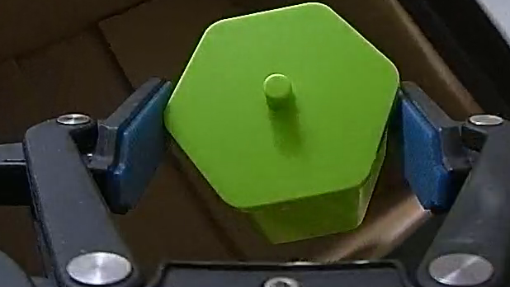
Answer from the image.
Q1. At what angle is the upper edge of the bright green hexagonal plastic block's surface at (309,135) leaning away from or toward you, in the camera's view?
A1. 20 degrees away

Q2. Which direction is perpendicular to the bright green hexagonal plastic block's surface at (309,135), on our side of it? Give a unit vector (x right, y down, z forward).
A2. [-0.15, -0.34, -0.93]

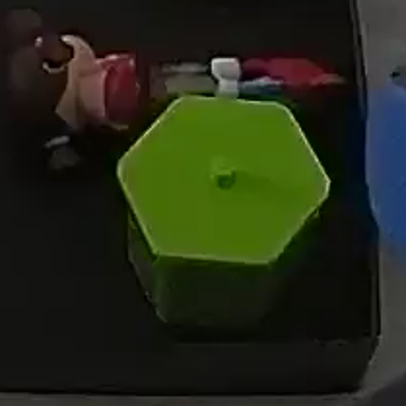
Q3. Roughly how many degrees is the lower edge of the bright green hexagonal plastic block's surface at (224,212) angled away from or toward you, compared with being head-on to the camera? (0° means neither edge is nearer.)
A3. 30 degrees toward

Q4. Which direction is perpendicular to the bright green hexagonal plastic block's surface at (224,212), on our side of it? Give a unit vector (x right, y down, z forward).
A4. [0.02, -0.50, -0.87]

